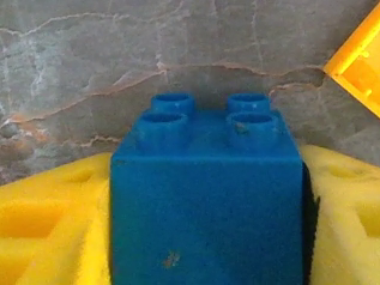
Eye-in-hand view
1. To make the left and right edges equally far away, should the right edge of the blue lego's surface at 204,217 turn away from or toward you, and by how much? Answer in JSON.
{"turn": "away", "degrees": 4}
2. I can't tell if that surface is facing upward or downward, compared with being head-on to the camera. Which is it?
down
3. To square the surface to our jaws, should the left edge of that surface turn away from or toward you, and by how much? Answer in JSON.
{"turn": "toward", "degrees": 2}
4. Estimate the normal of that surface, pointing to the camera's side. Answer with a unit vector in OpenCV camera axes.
x=-0.09, y=0.26, z=-0.96
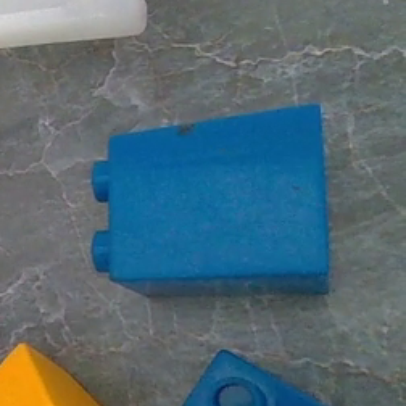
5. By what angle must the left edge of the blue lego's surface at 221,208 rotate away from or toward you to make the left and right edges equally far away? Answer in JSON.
{"turn": "toward", "degrees": 8}
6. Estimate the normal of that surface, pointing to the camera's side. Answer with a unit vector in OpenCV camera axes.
x=-0.16, y=-0.23, z=-0.96
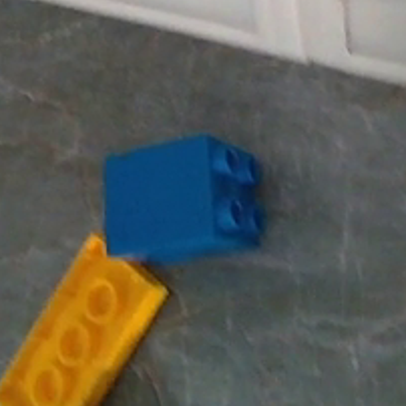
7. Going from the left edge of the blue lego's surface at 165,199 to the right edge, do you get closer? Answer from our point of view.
yes
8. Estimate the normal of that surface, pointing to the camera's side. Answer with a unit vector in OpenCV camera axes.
x=-0.48, y=-0.12, z=-0.87
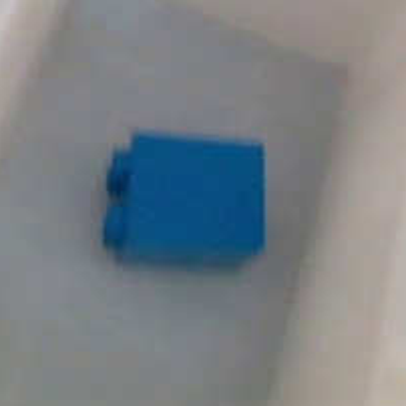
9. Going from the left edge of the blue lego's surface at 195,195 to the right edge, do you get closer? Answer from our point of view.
no
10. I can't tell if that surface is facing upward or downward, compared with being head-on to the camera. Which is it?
up
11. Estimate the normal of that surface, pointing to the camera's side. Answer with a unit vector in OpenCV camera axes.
x=0.18, y=-0.28, z=-0.94
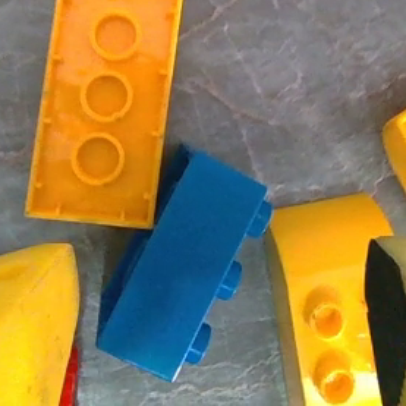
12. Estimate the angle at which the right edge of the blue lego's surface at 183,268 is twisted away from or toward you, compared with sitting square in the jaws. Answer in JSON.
{"direction": "away", "degrees": 10}
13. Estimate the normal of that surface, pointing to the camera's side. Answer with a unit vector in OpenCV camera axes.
x=0.13, y=0.16, z=-0.98
